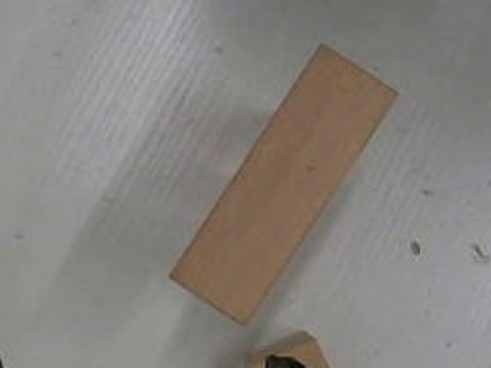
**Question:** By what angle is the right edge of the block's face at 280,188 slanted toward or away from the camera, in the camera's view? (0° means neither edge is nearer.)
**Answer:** 7 deg away

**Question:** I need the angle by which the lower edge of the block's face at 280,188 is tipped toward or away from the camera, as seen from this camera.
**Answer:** 4 deg toward

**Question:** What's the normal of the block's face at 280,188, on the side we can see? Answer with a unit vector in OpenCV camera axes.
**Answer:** [0.07, -0.08, -0.99]

